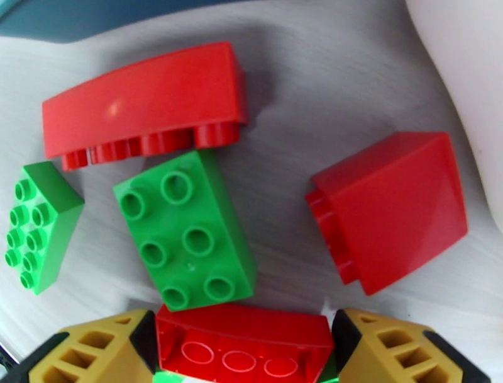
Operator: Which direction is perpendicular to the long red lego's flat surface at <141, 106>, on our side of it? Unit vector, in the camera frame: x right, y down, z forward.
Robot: x=-0.09, y=0.23, z=-0.97
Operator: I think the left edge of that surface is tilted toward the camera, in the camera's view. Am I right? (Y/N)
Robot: N
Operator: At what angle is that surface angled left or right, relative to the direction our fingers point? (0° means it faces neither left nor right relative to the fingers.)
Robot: 6° left
